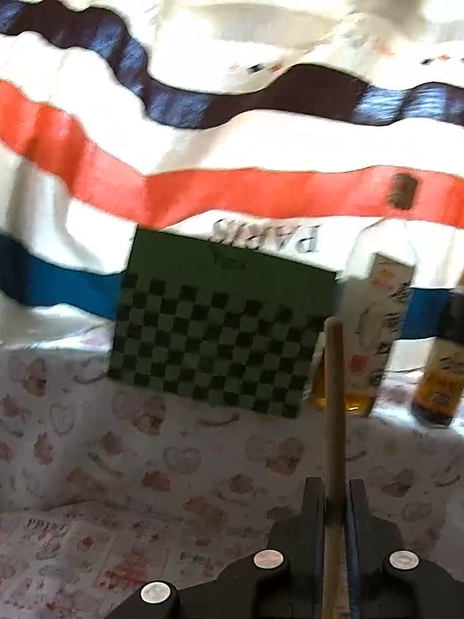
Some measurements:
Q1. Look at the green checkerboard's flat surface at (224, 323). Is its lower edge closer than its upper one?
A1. nope

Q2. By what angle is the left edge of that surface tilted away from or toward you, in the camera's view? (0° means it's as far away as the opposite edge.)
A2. 4 degrees away from me

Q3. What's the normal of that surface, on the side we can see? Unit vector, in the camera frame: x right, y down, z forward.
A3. [-0.05, 0.11, -0.99]

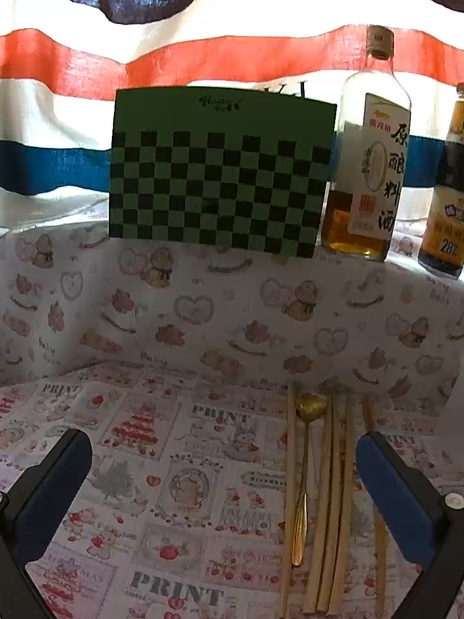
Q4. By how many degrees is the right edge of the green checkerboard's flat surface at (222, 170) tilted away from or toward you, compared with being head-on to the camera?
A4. 5 degrees toward me

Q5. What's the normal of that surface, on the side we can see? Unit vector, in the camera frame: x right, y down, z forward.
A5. [-0.07, 0.43, -0.90]

